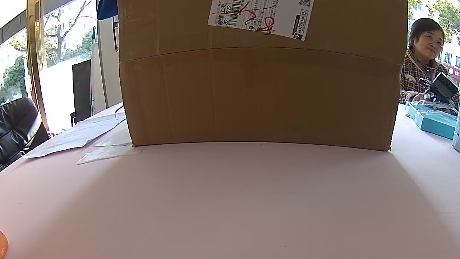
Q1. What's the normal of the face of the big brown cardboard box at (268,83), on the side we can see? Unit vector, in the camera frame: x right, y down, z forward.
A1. (-0.14, 0.29, -0.95)

